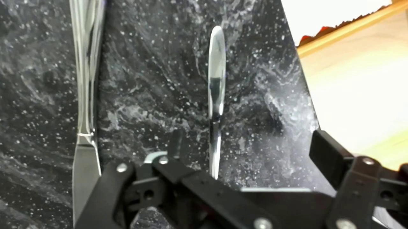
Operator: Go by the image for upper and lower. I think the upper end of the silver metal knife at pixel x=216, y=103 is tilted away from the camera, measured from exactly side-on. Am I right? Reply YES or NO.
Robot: NO
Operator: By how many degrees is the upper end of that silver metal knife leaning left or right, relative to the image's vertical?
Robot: 2° right
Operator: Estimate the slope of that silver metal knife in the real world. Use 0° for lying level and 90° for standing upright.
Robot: 0°
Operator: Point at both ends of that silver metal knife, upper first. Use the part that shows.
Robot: x=218, y=25 and x=214, y=178
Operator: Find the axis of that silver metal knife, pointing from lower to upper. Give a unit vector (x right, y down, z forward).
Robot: x=0.02, y=-0.98, z=-0.20
